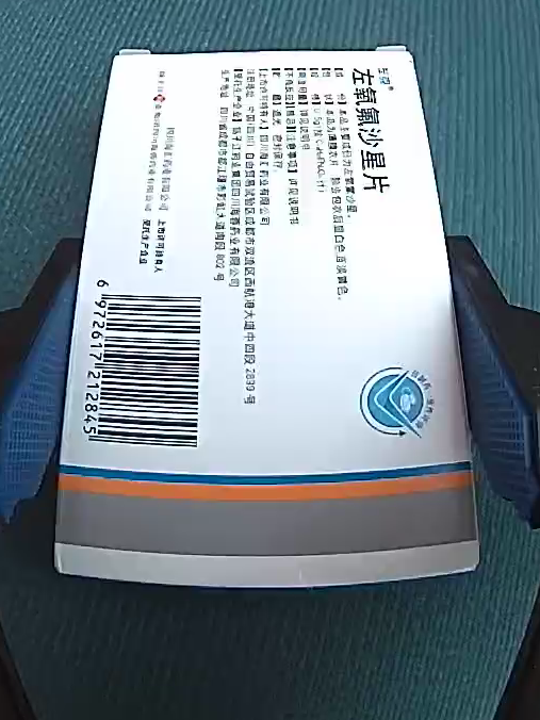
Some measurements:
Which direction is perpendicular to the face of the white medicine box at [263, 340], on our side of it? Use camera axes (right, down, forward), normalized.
(-0.01, -0.25, -0.97)
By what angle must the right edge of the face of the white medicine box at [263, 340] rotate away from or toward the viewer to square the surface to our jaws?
turn it away from the viewer by 1 deg
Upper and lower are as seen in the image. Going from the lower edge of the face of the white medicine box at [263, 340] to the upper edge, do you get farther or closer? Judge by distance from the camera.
farther
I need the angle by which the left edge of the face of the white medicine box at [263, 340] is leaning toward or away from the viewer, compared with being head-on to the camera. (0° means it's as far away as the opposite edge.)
away from the viewer by 1 deg
